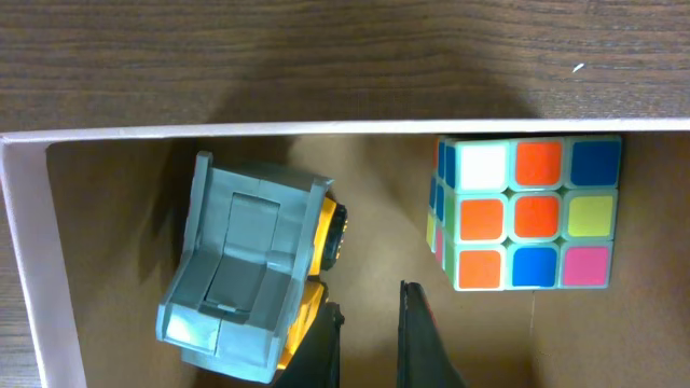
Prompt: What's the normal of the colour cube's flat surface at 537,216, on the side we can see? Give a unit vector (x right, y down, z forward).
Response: (-0.03, 0.18, -0.98)

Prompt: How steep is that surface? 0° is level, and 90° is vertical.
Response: 3 degrees

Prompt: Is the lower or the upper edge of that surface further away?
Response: the lower edge

